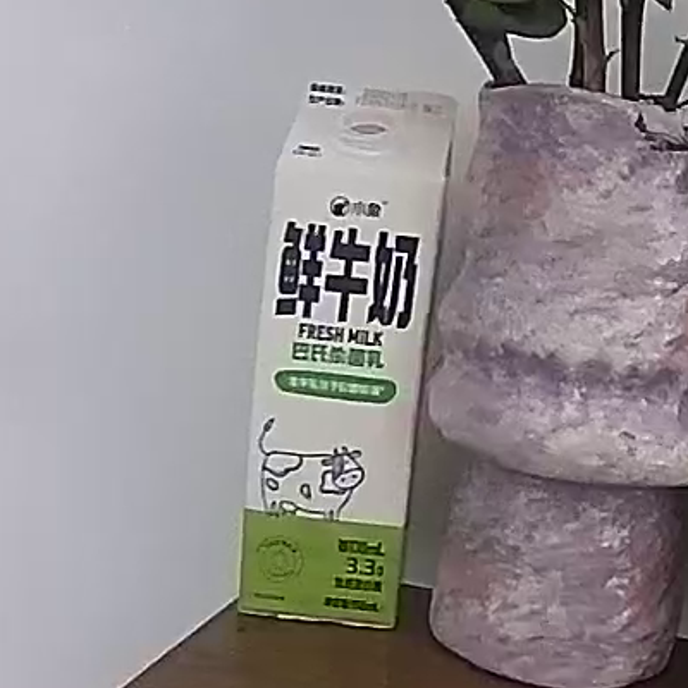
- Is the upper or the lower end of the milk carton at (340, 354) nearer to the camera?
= Upper
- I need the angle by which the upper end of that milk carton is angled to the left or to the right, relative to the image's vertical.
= 4 degrees right
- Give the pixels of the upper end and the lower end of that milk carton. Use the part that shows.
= (365, 87) and (326, 622)
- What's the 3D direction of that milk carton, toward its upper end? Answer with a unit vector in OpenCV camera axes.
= (0.07, -0.99, -0.15)
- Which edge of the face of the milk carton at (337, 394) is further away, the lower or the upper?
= Lower
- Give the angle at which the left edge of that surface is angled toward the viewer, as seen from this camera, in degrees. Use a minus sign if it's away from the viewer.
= -7
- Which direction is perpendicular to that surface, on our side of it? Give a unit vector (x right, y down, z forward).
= (-0.12, 0.14, -0.98)
